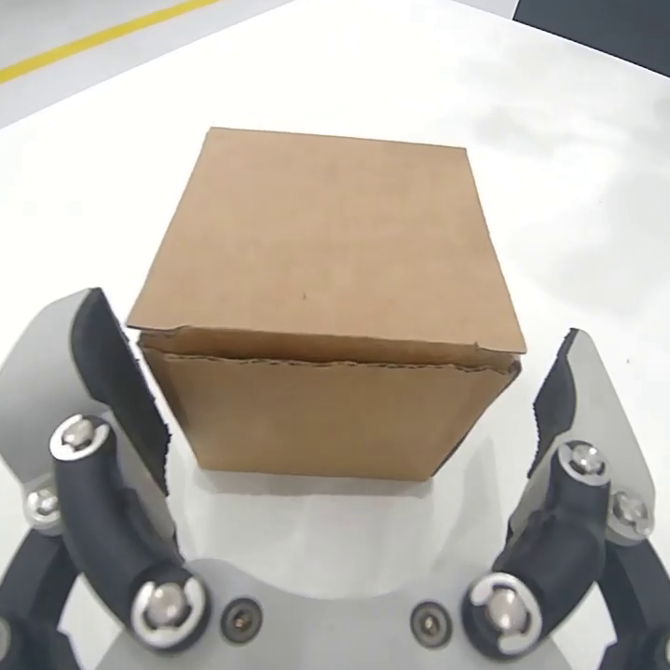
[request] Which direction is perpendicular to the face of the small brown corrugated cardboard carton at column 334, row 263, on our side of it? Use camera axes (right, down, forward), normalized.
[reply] (0.07, -0.58, -0.81)
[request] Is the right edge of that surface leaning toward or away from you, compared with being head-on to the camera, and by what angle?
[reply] Away from me by 5 deg.
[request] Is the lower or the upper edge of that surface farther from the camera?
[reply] The upper edge.
